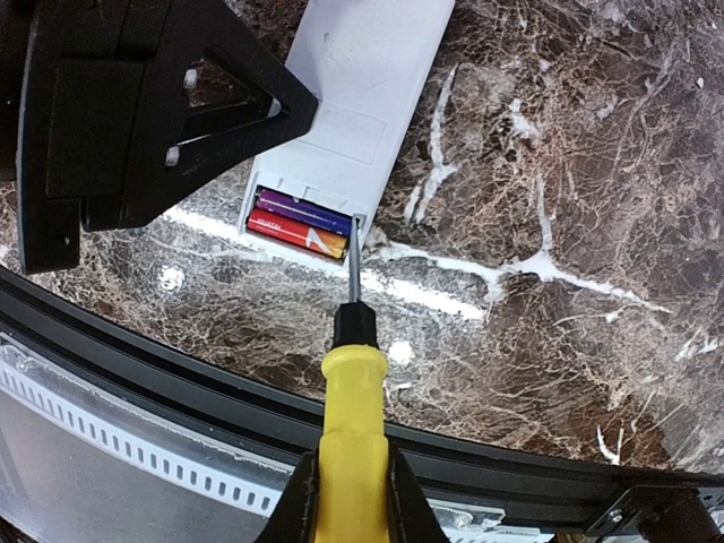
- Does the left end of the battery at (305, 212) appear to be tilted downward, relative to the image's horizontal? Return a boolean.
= False
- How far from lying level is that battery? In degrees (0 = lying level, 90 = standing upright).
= 3°
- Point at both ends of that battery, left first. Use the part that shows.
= (258, 195) and (352, 229)
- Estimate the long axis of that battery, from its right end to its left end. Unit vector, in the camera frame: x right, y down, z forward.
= (-0.93, -0.34, -0.14)
